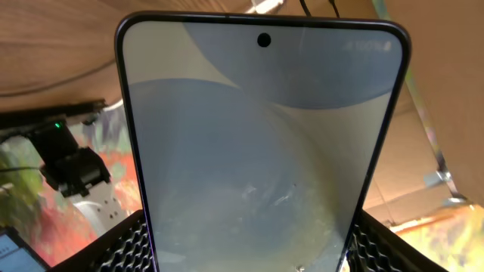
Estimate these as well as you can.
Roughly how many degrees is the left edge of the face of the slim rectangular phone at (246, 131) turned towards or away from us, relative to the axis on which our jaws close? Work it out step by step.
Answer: Normal (right, down, forward): (-0.05, 0.40, -0.91)
Line between the fingertips: (1.00, 0.01, 0.00)
Result: Away from us by 3°
